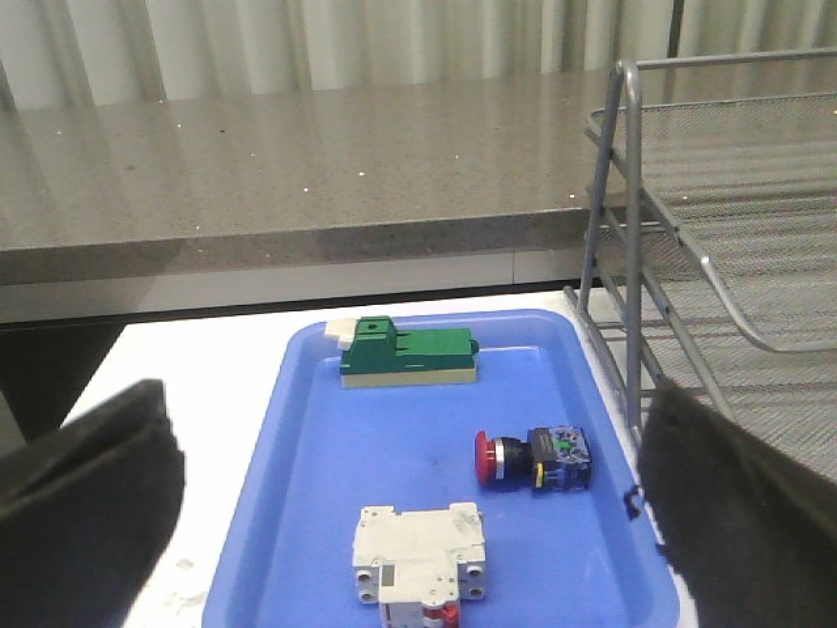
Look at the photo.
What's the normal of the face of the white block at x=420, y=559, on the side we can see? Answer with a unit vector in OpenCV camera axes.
(-0.07, -0.83, -0.55)

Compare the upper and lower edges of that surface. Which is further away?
Upper.

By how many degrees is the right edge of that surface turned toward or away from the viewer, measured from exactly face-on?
5 deg toward.

